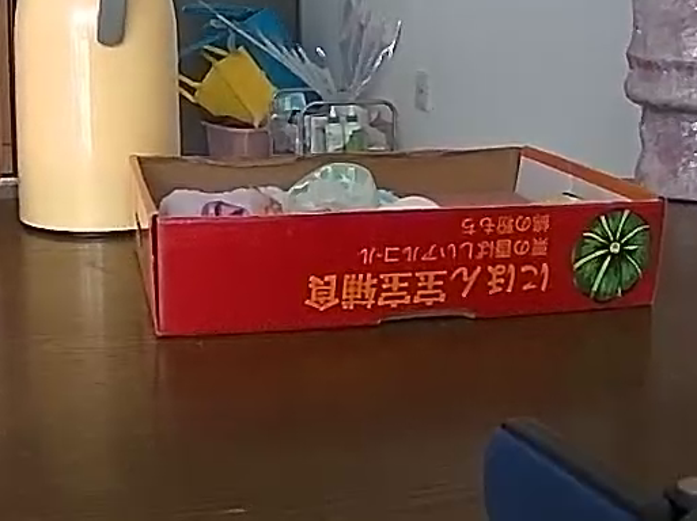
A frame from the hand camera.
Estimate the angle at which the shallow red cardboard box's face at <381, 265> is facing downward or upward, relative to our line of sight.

19° down

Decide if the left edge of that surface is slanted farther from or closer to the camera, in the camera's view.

closer

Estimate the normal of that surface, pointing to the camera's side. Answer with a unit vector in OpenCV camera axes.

x=0.25, y=0.30, z=-0.92

